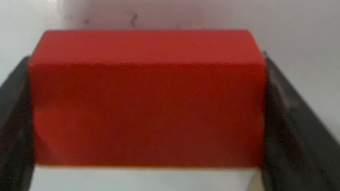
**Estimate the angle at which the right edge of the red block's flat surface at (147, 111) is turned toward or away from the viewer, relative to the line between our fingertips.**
2 degrees toward

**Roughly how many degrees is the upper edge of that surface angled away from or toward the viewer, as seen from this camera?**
39 degrees toward

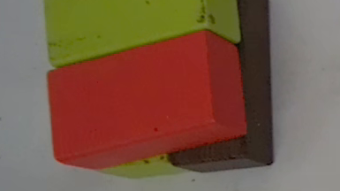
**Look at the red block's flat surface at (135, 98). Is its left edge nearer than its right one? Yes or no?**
No

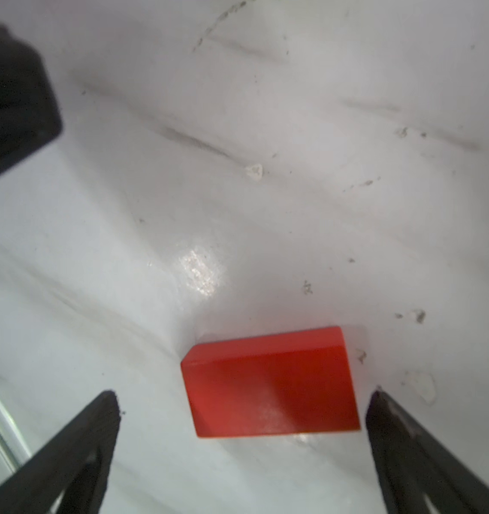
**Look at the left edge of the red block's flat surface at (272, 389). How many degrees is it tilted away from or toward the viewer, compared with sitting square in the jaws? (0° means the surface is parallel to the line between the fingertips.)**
13 degrees away

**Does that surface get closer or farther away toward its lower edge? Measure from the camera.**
Farther away

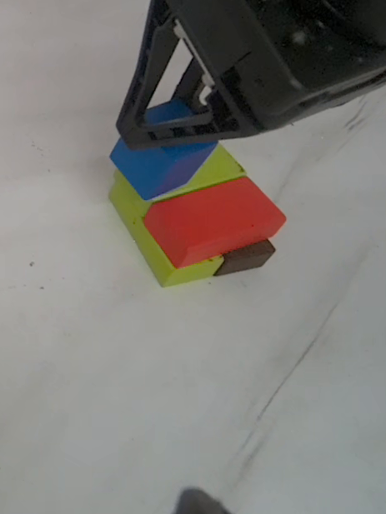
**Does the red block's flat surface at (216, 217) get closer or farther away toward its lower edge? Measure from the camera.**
Closer

